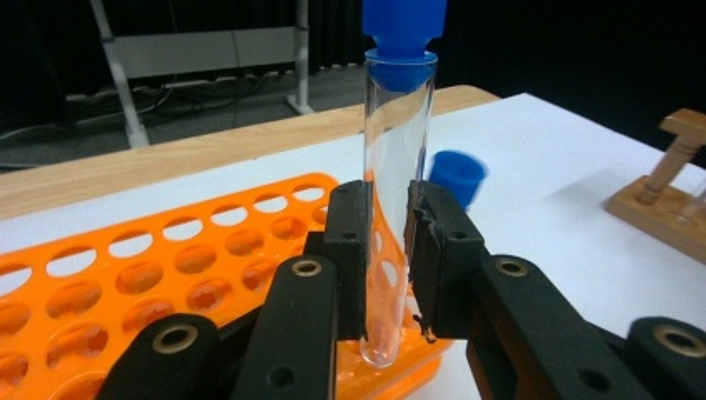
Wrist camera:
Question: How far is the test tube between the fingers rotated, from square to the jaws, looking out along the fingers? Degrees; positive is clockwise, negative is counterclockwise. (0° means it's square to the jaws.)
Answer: 0

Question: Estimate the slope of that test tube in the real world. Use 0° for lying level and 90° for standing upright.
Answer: 82 degrees

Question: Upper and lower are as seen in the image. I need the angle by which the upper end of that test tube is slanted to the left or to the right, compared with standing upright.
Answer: 6 degrees left

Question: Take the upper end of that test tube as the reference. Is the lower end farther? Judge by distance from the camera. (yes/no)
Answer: Yes

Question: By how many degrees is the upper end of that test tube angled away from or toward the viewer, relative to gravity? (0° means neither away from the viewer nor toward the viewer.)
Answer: 4 degrees away

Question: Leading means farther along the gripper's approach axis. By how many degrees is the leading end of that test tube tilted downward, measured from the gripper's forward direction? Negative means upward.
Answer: 75

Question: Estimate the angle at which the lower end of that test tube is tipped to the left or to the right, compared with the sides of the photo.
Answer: 4 degrees left

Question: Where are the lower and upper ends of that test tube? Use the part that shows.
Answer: x=380, y=367 and x=399, y=51

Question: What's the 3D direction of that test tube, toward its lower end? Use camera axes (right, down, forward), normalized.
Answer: (0.00, 0.84, 0.54)

